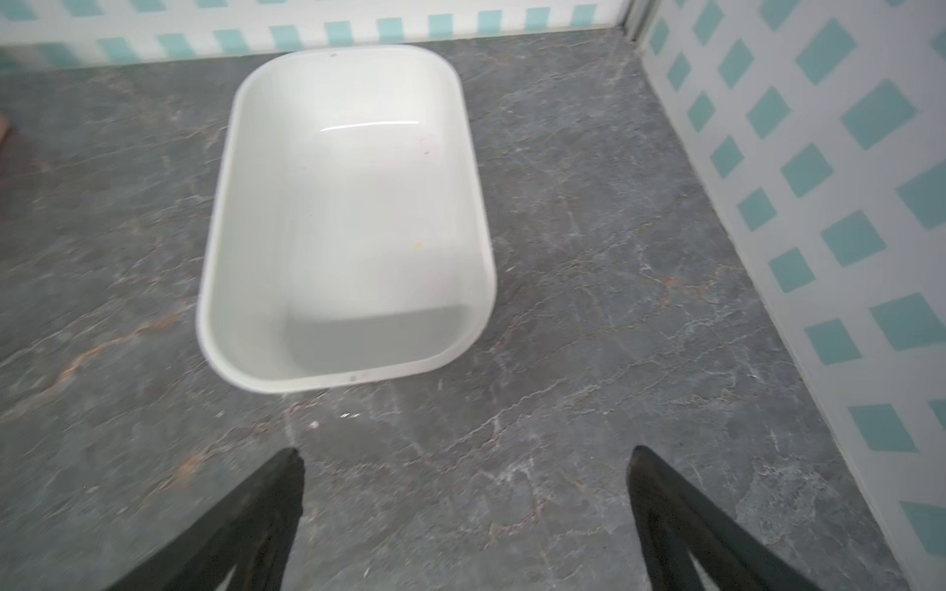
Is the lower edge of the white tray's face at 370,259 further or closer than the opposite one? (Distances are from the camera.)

Closer

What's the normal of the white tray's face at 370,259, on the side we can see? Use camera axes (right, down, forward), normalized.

(0.07, -0.37, -0.93)

